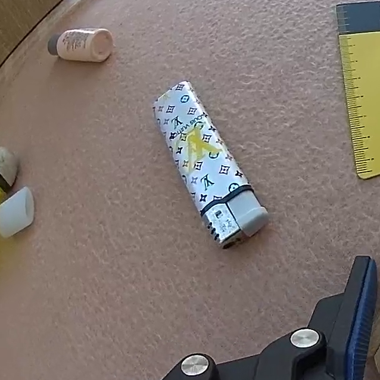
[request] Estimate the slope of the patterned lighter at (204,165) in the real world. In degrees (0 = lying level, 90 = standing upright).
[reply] 0°.
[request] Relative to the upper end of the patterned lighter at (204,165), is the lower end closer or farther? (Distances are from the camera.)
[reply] Closer.
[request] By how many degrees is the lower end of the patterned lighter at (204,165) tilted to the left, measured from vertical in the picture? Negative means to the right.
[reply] -27
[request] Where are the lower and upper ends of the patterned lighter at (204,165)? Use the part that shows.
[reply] (245,239) and (169,88)
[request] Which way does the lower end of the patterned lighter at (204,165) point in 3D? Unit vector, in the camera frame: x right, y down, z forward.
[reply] [0.39, 0.76, -0.52]
